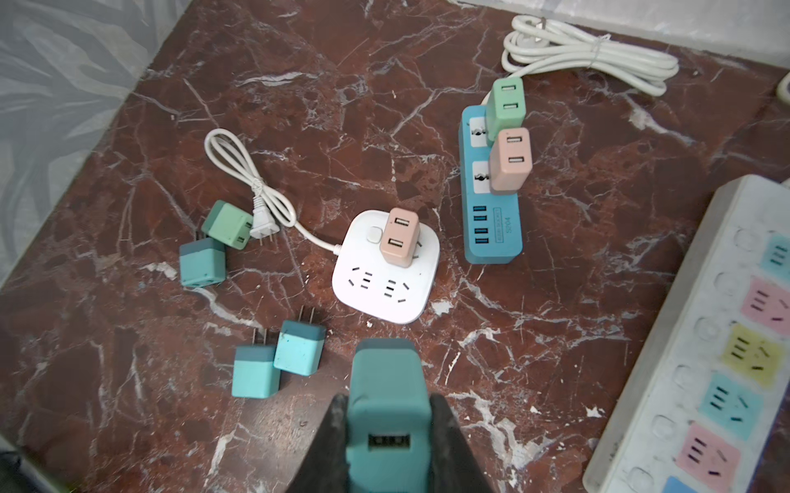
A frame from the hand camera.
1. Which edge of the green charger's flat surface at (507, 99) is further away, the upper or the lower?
Upper.
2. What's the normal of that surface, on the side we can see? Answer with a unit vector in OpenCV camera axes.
x=-0.13, y=-0.23, z=-0.97
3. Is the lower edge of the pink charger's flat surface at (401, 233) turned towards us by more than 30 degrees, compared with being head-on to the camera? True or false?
False.
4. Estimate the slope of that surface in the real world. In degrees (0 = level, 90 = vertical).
2 degrees.
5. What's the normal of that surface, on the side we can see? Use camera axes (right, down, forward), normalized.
x=-0.12, y=-0.22, z=-0.97
